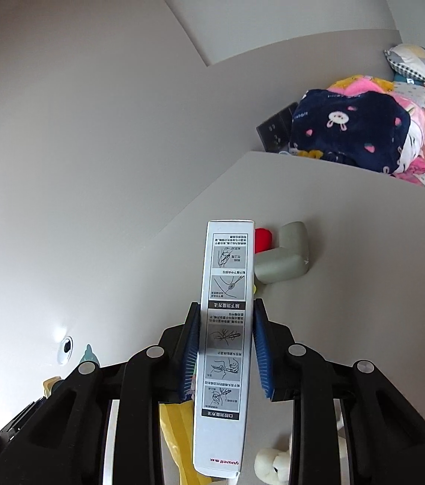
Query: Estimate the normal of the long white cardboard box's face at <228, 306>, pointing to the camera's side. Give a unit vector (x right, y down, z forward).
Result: (-0.22, -0.40, -0.89)
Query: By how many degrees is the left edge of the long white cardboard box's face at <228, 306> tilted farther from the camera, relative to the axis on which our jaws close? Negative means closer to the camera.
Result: 9
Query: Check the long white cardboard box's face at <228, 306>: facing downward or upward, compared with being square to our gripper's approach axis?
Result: Upward.
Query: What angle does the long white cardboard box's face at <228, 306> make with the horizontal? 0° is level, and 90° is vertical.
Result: 24 degrees.
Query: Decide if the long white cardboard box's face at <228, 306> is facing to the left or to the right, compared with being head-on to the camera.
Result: To the left.
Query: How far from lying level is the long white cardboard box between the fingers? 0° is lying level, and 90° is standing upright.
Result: 18 degrees.
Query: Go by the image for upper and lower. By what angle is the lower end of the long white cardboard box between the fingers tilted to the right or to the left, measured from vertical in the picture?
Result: 4 degrees to the left.
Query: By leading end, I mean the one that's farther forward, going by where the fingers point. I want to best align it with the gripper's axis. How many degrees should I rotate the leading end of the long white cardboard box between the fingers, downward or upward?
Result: Turn it 56 degrees downward.
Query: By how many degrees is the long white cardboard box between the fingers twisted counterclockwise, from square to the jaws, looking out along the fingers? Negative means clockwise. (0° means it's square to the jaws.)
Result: -4
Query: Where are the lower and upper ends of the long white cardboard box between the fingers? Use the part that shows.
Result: <215, 477> and <233, 219>
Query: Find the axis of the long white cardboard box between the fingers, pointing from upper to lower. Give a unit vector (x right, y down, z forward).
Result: (-0.09, 0.93, -0.36)
